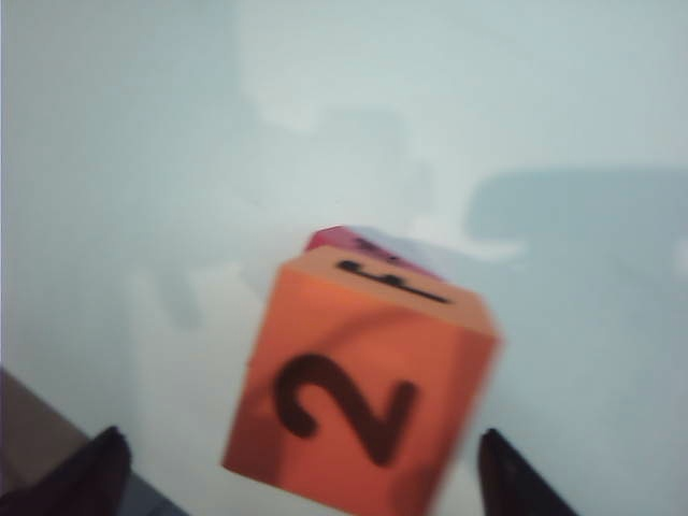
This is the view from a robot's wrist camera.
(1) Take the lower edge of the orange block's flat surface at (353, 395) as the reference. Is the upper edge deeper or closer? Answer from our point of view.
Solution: closer
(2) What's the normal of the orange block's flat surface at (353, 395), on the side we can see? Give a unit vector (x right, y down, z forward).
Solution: (-0.16, 0.15, -0.98)
